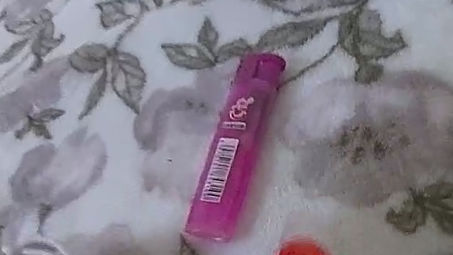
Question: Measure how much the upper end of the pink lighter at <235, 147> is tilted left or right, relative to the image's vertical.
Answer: 16° right.

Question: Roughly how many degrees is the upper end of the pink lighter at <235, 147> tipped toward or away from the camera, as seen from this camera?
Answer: 24° away from the camera.

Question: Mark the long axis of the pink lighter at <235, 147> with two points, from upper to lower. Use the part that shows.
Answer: <263, 50> and <208, 244>

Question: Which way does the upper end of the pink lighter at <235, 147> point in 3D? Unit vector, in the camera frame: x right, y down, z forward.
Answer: [0.26, -0.87, 0.42]

